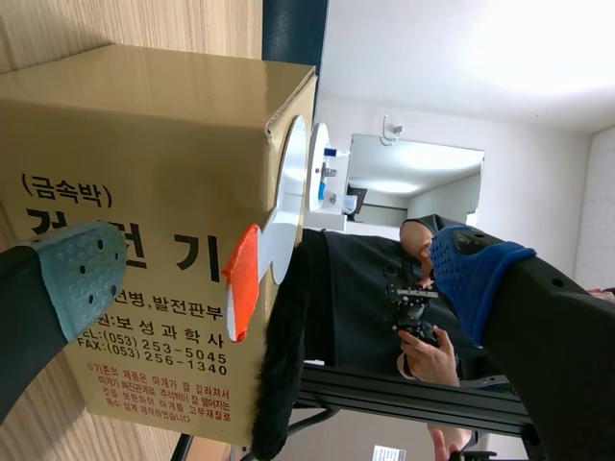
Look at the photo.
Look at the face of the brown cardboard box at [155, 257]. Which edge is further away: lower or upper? lower
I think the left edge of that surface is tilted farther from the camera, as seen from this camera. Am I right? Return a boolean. true
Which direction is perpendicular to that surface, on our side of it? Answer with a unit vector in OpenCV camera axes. (-0.17, 0.53, -0.83)
